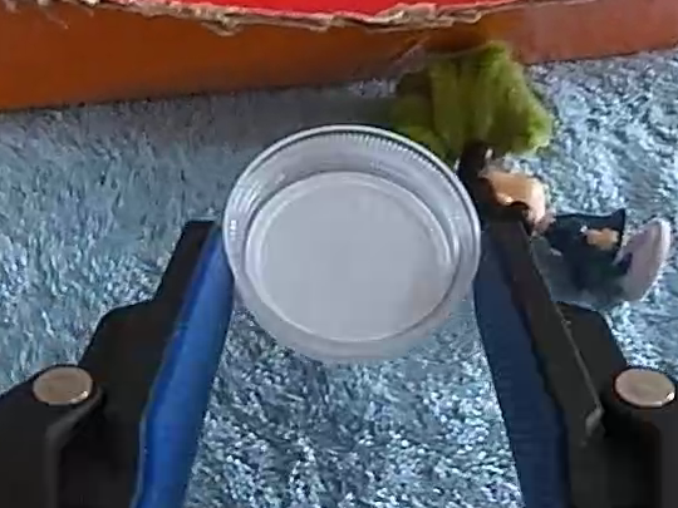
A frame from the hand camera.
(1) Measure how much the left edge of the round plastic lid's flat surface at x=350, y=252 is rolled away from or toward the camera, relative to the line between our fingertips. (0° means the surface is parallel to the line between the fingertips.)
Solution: 5° toward
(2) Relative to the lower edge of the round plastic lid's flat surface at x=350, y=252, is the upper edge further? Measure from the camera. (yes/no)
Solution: yes
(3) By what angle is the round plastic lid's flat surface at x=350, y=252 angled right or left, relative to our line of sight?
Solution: 6° right
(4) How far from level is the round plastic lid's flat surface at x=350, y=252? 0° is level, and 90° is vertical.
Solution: 11°
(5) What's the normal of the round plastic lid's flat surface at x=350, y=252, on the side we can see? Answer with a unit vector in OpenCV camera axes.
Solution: [0.09, -0.30, -0.95]
